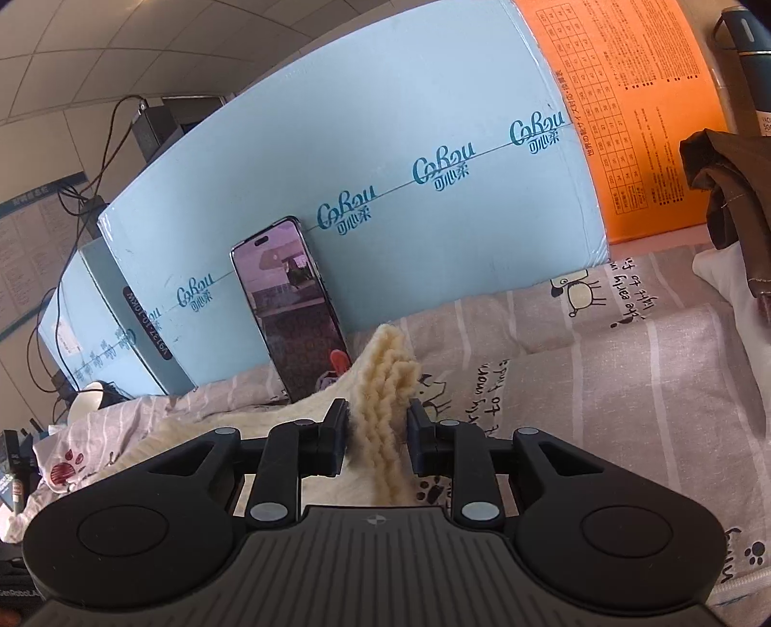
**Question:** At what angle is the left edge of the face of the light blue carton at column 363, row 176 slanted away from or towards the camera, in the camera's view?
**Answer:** away by 7°

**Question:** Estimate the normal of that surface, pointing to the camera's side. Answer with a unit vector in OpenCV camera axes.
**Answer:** x=-0.06, y=0.39, z=-0.92

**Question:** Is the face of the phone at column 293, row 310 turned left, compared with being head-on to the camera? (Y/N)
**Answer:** Y

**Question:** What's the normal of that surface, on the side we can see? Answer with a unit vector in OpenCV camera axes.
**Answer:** x=-0.24, y=0.20, z=-0.95

